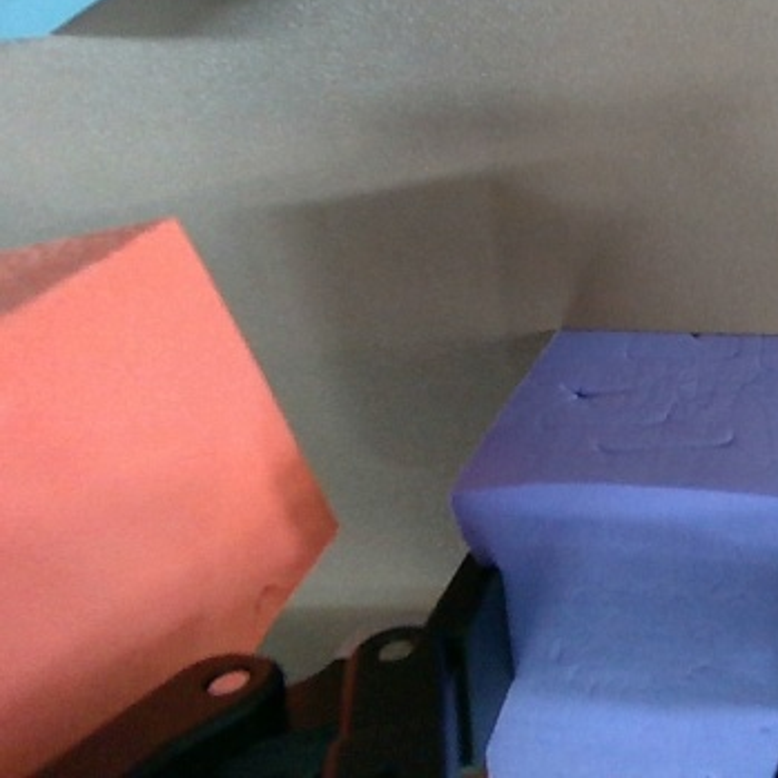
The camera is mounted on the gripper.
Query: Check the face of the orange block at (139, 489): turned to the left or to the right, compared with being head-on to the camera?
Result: To the right
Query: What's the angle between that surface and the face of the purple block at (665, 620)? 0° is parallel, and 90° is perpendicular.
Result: 88 degrees
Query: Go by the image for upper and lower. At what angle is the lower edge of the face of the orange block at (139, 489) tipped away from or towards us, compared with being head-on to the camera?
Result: 10 degrees towards us
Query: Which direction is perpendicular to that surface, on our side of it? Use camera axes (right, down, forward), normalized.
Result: [0.84, -0.18, -0.51]
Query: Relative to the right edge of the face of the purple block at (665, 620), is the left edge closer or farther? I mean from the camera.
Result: Farther
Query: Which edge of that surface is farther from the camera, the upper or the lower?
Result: The lower edge
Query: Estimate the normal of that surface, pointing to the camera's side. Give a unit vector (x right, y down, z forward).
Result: [-0.42, 0.43, -0.80]
